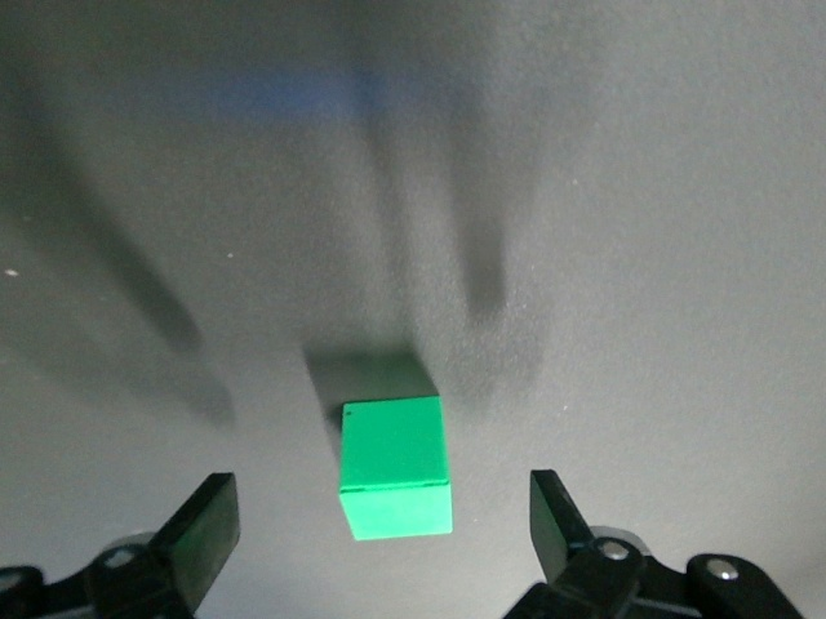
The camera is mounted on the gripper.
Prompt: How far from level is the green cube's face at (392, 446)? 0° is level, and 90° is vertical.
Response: 89 degrees

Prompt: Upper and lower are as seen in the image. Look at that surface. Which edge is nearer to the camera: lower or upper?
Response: the lower edge

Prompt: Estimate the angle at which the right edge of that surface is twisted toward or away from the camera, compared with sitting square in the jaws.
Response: 4 degrees toward the camera

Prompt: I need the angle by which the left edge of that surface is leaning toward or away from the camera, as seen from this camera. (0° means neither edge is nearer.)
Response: 8 degrees away from the camera

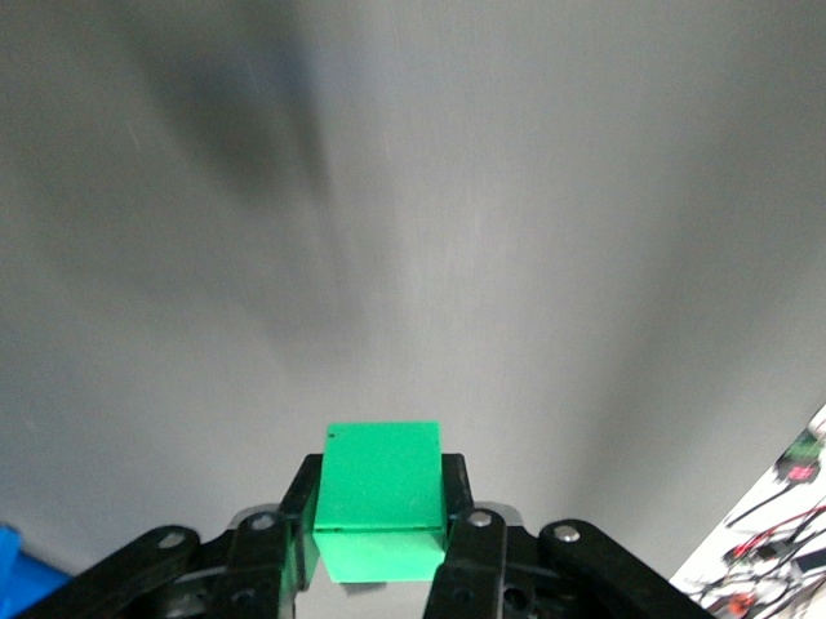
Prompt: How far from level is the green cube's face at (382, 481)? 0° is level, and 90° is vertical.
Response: 86 degrees

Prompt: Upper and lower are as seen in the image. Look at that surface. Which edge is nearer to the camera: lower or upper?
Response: the lower edge

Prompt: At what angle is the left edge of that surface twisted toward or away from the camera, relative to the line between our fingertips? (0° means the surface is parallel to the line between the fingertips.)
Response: 0 degrees

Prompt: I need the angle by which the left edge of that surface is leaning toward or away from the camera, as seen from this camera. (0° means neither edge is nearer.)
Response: 5 degrees away from the camera

